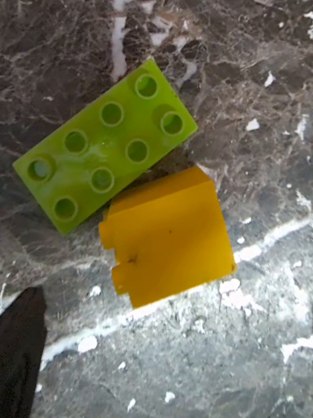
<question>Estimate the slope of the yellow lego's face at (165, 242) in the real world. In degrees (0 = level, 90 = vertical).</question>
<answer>1°</answer>
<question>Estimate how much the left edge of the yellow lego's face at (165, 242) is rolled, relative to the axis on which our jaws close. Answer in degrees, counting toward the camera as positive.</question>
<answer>5</answer>
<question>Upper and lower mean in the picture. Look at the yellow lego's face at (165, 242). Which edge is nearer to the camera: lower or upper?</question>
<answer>Upper</answer>
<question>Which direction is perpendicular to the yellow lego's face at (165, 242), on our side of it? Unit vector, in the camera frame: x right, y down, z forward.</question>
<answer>[0.04, 0.25, -0.97]</answer>
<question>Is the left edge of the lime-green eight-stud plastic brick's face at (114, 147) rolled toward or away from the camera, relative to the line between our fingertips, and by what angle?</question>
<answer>6° toward</answer>
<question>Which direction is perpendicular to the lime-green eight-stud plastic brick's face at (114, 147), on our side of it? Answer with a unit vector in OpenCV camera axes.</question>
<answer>[0.06, 0.26, -0.97]</answer>
